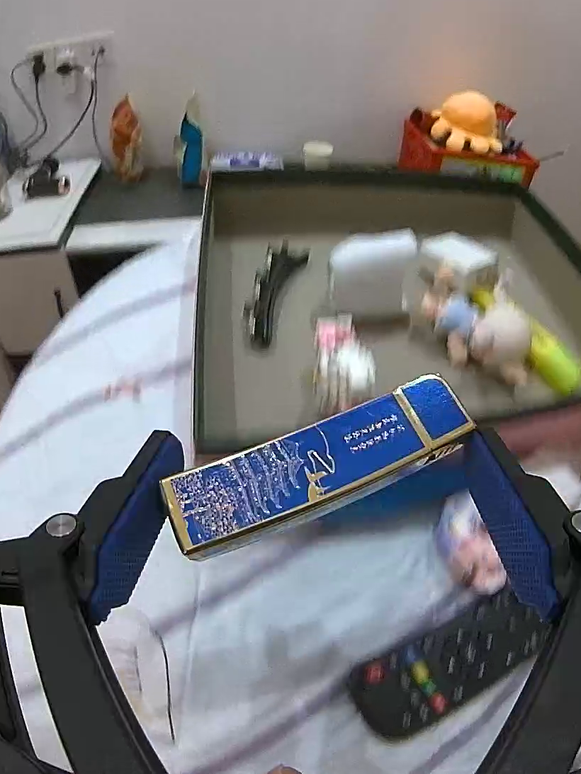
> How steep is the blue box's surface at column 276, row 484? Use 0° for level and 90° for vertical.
7°.
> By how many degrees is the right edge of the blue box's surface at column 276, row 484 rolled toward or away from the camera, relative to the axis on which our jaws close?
Away by 5°.
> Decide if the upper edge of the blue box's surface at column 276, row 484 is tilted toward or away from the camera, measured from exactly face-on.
Away.
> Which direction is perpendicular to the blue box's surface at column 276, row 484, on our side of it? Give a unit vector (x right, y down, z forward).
[0.05, -0.48, -0.88]
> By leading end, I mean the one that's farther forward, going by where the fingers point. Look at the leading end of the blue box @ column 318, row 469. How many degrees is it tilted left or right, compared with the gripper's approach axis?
Right by 67°.
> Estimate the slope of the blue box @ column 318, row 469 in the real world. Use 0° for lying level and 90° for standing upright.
4°.
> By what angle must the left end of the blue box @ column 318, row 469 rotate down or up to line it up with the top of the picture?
Turn it up by 23°.
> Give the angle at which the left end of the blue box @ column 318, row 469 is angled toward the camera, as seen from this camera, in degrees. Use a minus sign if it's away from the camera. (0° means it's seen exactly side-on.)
14
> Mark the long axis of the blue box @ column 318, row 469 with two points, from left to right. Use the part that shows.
column 169, row 525 and column 463, row 401
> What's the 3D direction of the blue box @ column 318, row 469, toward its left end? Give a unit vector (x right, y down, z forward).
[-0.92, 0.34, -0.22]
